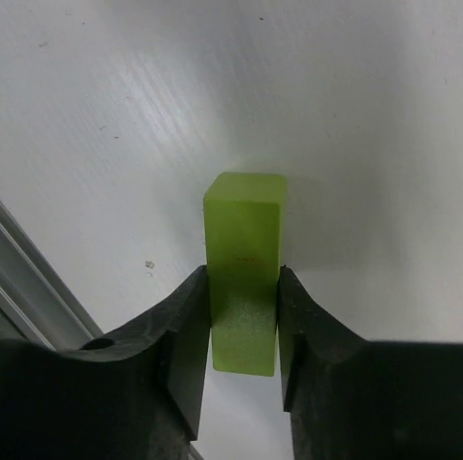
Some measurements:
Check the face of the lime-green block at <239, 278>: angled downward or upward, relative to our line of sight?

downward

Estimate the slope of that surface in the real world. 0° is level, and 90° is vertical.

2 degrees

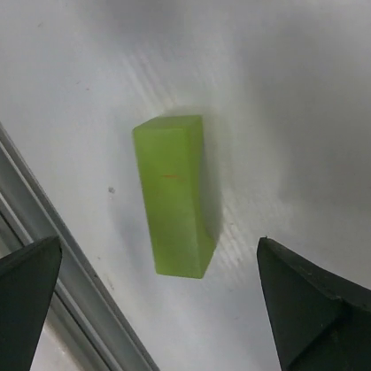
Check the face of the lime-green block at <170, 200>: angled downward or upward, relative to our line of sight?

downward

